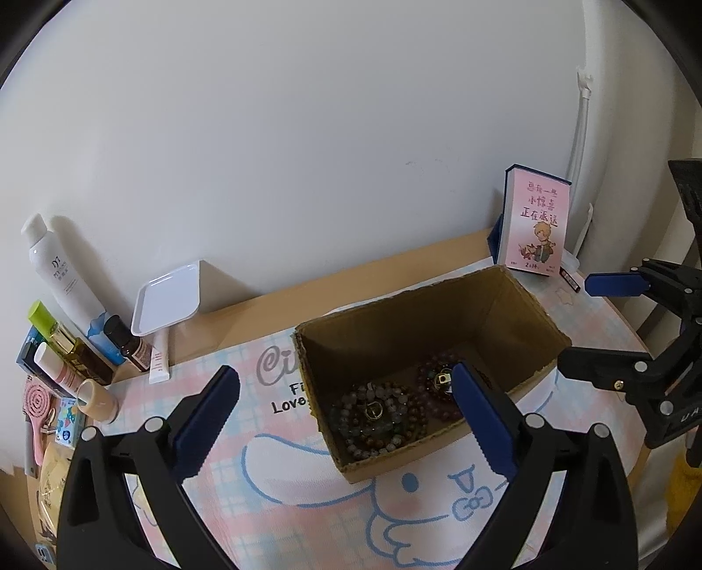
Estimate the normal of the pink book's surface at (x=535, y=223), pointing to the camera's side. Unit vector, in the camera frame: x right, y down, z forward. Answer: [-0.22, 0.26, -0.94]
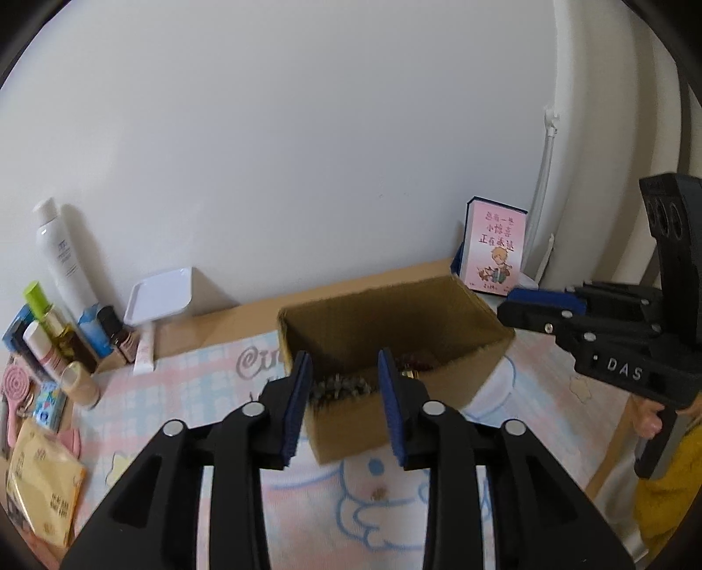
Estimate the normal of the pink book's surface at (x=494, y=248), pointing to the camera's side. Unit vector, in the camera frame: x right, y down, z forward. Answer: [-0.14, 0.12, -0.98]
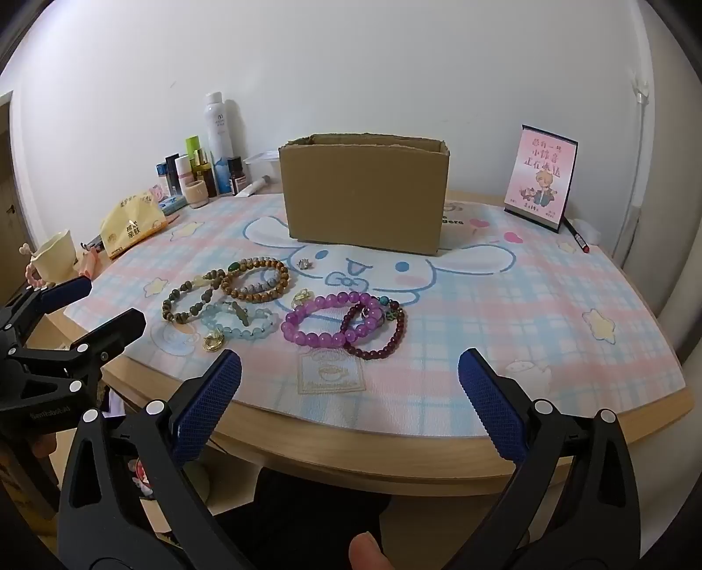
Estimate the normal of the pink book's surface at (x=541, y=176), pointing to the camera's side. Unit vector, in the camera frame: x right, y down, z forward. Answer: [-0.67, 0.01, -0.74]
